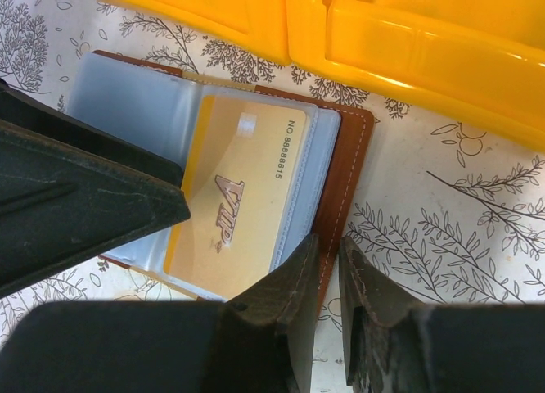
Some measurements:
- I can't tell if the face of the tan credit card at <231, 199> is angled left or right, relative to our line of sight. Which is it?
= Left.
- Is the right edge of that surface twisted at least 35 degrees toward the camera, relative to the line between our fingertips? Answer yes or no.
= No.
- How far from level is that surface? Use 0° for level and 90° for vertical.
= 0 degrees.
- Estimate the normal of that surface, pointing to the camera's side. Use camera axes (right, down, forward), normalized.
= x=-0.42, y=-0.04, z=-0.91
